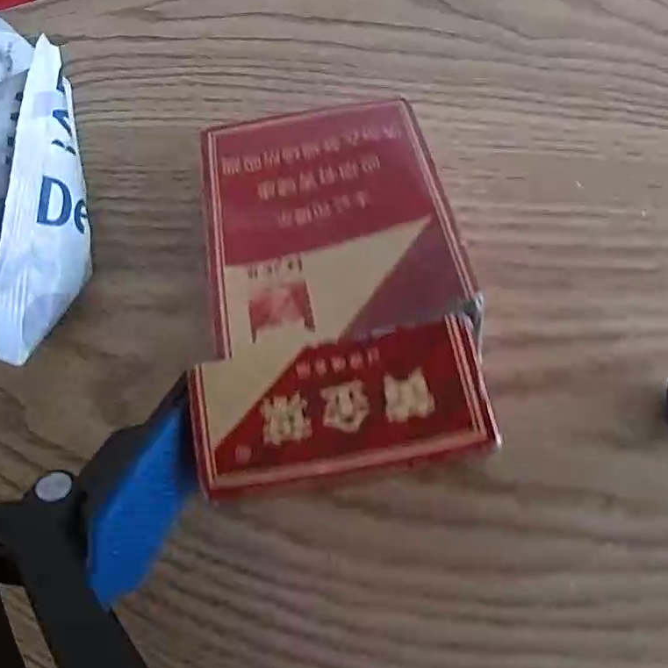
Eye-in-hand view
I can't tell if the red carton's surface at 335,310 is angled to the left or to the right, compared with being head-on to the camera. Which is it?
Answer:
To the left
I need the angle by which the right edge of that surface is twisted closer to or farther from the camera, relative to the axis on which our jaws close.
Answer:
0°
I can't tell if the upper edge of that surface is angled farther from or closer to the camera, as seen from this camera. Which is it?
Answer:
Farther from the camera
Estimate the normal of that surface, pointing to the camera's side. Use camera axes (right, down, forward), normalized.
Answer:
x=-0.18, y=-0.37, z=-0.91
